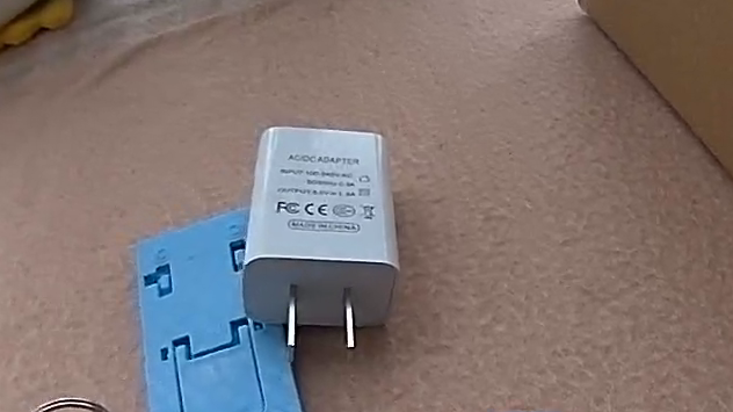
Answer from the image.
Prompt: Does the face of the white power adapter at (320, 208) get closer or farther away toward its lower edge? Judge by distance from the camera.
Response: closer

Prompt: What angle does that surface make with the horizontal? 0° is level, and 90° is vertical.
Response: 17 deg

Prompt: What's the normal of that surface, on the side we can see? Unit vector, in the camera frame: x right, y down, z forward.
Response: [0.12, -0.72, -0.68]

